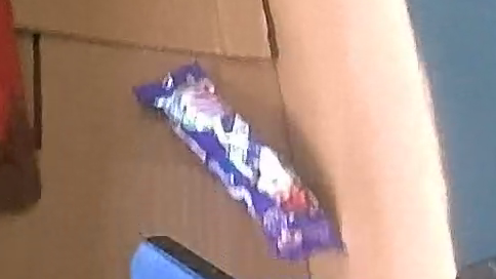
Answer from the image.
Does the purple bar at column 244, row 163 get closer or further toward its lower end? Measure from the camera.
Closer.
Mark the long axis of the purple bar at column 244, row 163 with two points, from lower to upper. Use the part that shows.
column 326, row 262 and column 158, row 66
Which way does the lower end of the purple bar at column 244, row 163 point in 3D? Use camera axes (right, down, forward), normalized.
(0.64, 0.69, -0.33)
